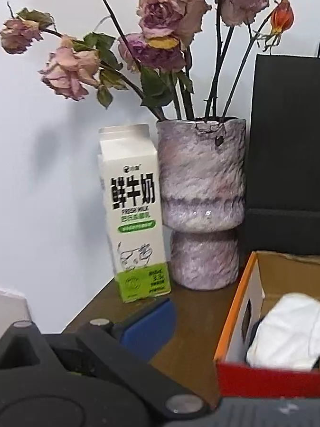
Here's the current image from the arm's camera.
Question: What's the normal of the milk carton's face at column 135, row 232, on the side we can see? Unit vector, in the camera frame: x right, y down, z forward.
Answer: x=0.26, y=0.24, z=-0.94

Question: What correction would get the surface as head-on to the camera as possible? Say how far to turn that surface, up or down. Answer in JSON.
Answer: {"turn": "up", "degrees": 17}

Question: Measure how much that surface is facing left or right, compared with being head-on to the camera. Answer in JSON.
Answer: {"direction": "right", "degrees": 12}

